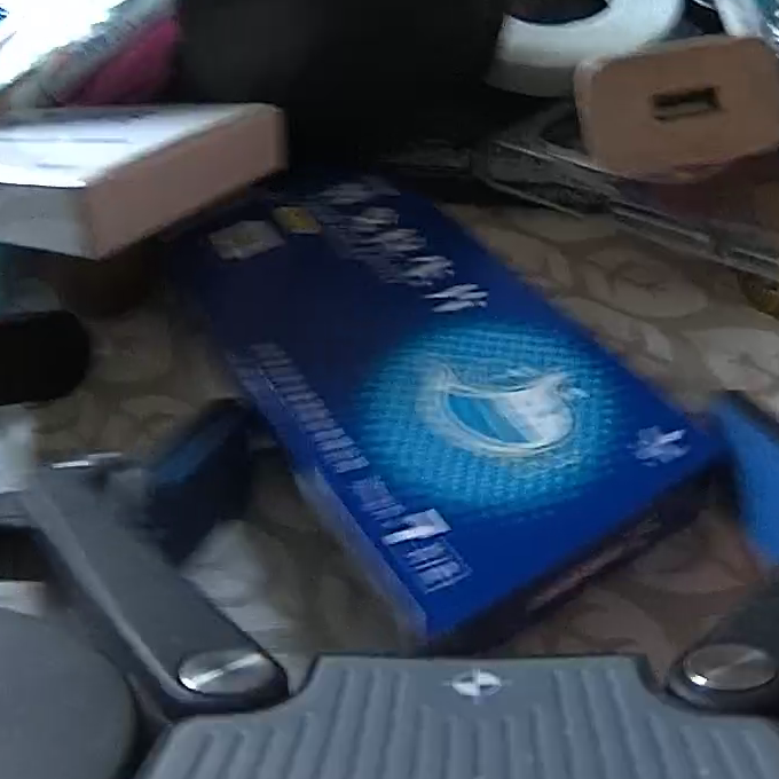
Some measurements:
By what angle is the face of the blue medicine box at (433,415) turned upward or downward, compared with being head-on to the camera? 39° up
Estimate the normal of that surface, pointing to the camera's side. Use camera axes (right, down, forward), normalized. x=-0.09, y=-0.65, z=-0.75
